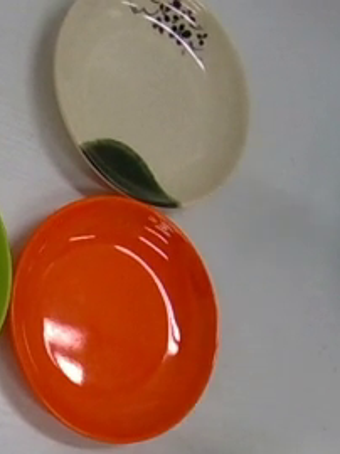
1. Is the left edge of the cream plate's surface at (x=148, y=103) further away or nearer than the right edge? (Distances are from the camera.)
Nearer.
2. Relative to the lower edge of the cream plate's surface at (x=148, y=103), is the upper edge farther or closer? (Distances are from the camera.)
Farther.
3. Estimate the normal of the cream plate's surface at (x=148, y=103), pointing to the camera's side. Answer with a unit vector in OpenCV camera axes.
(0.64, -0.27, -0.72)
